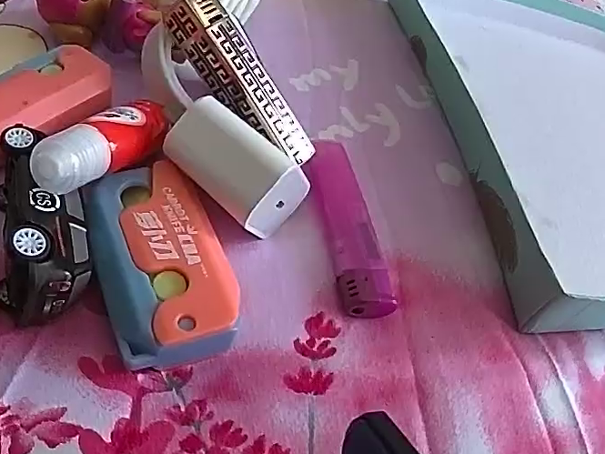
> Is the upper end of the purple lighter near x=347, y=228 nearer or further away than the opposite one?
further away
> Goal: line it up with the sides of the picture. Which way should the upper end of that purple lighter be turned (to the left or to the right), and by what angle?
turn it to the right by 17°
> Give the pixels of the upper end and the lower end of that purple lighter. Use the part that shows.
x=318, y=138 and x=372, y=320
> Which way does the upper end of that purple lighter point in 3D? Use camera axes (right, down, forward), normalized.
(-0.19, -0.78, 0.60)
